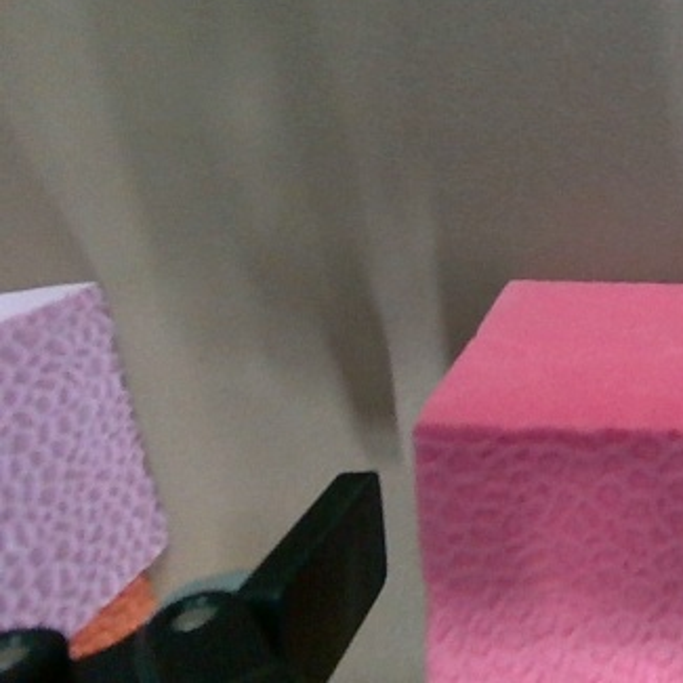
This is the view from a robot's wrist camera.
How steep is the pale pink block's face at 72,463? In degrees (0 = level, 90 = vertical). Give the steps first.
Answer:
Normal (right, down, forward): [0.88, -0.09, -0.46]
Up: [-0.38, 0.35, -0.86]
Result: 88 degrees
